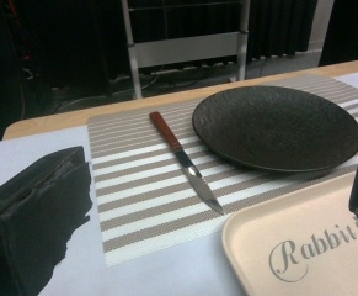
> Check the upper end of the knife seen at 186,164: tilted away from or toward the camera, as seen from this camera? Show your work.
Ends: upper 152,112; lower 220,216
Axis, lower to upper (right, down, forward): x=-0.39, y=-0.58, z=0.72
Result: away
